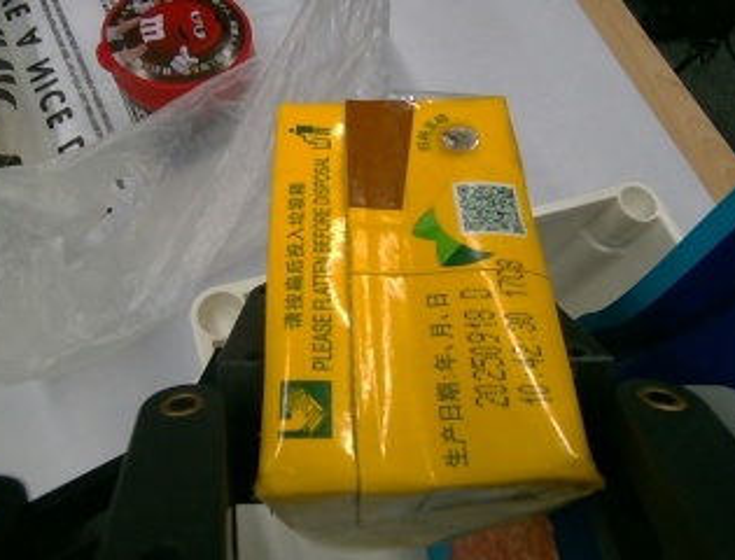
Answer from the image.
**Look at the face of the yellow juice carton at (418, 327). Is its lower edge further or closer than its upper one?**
closer

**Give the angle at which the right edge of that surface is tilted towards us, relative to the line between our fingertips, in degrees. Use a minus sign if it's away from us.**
2

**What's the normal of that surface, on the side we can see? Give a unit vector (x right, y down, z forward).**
(0.00, -0.42, -0.91)

